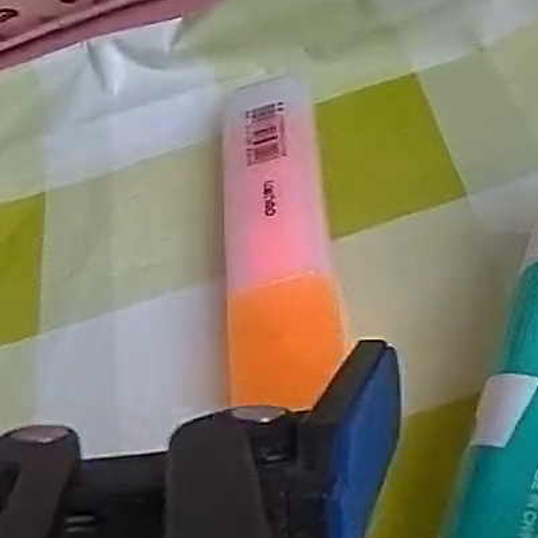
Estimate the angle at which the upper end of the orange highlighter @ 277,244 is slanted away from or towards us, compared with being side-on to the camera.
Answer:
46° away from us.
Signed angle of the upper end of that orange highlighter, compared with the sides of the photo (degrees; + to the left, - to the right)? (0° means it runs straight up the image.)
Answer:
4
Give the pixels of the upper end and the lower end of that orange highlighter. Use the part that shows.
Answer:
266,78 and 291,409
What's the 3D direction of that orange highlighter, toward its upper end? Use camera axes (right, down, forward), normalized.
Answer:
x=-0.05, y=-0.73, z=0.68
